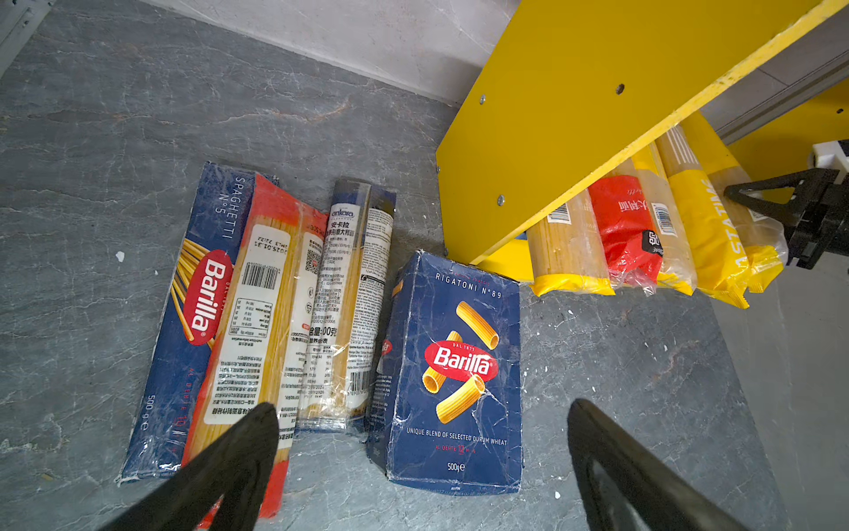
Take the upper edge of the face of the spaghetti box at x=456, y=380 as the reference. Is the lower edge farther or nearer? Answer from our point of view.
nearer
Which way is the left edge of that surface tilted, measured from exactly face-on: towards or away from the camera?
towards
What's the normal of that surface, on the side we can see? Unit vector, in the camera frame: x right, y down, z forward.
x=0.29, y=-0.44, z=-0.85
